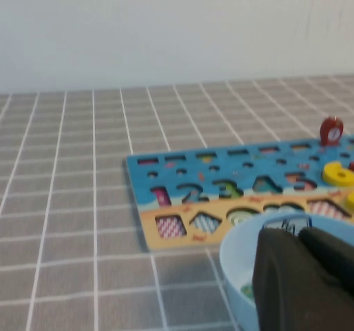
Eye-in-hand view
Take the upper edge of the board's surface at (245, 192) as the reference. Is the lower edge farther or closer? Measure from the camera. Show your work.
Normal (right, down, forward): [0.00, -0.88, -0.48]
Result: Closer
